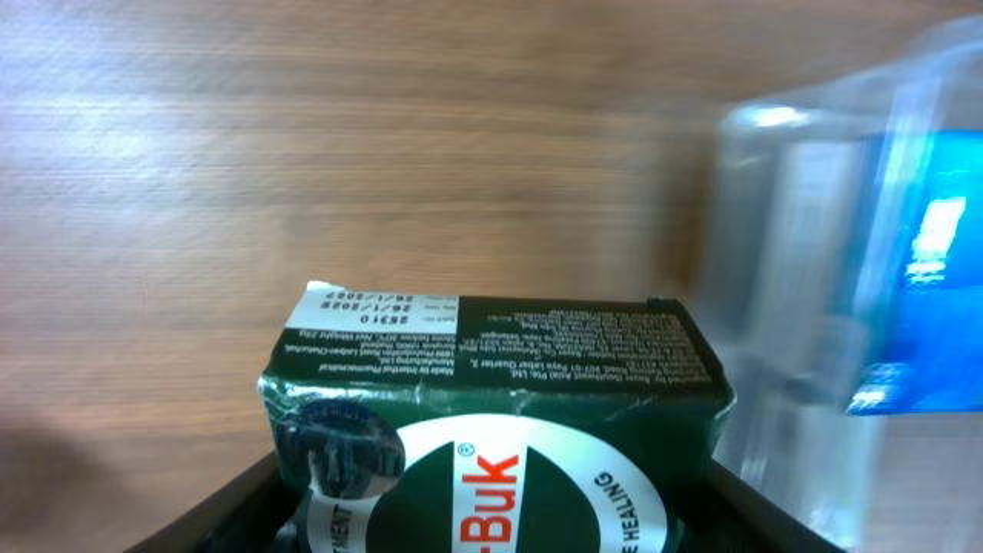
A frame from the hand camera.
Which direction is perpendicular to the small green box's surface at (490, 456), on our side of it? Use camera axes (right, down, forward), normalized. (0.01, 0.36, -0.93)
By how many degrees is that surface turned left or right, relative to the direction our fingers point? right by 1 degree
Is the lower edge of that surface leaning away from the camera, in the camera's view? yes
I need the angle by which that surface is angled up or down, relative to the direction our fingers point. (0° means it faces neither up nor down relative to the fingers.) up by 5 degrees
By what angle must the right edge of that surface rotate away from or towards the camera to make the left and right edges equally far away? turn it towards the camera by 1 degree
